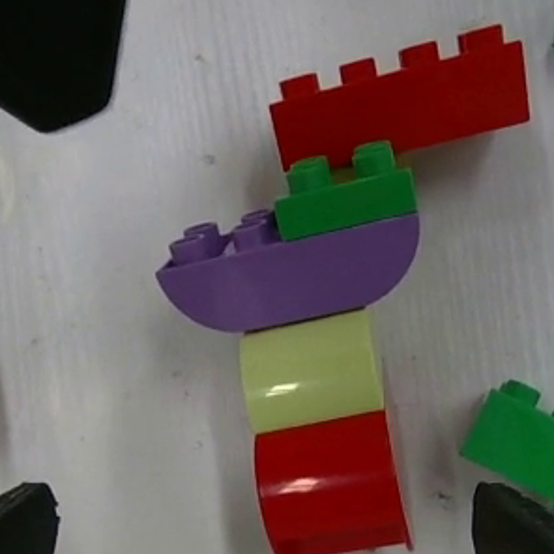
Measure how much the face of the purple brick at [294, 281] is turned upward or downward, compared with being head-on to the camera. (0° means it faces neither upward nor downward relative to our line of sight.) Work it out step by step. Normal (right, down, forward): x=-0.10, y=0.26, z=-0.96
Result: 15 degrees downward
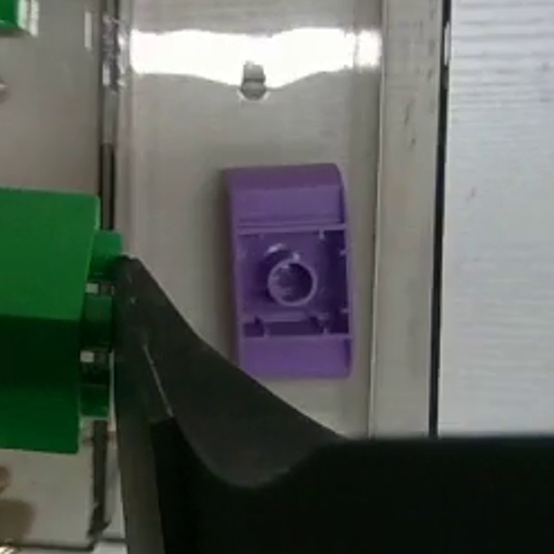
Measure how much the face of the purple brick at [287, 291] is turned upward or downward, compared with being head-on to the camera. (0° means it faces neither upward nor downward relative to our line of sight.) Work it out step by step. Normal (right, down, forward): x=0.06, y=0.19, z=-0.98
Result: 12 degrees downward
